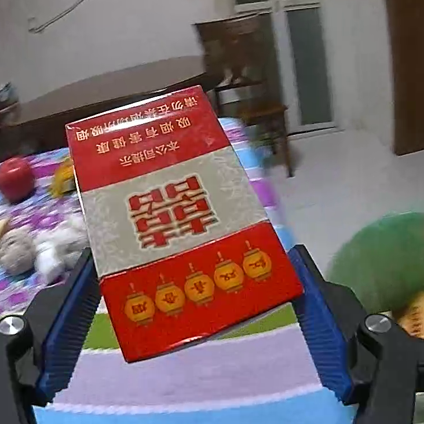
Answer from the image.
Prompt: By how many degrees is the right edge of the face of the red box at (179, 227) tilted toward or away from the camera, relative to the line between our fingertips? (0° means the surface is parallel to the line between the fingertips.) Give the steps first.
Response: Normal (right, down, forward): [0.05, -0.42, -0.91]
Line between the fingertips: [1.00, 0.00, 0.04]
Result: 1 deg away from the camera.

